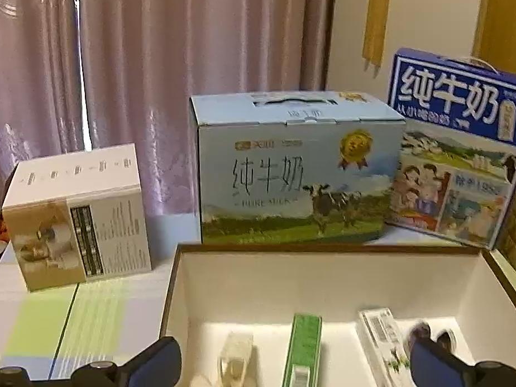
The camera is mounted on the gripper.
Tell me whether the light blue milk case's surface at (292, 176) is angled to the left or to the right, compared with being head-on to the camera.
right
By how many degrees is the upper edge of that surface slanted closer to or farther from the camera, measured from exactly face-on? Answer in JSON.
{"direction": "closer", "degrees": 28}
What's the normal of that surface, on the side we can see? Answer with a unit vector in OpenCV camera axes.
x=0.23, y=0.48, z=-0.84
